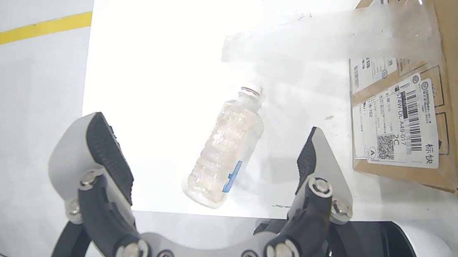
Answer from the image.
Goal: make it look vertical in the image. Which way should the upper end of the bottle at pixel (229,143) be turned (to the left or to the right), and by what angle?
turn it 27° to the left
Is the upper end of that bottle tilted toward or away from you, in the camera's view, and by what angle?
1° away from me
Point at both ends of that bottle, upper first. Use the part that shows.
(259,85) and (199,203)
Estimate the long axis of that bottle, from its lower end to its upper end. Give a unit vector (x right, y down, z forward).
[0.45, -0.89, 0.07]
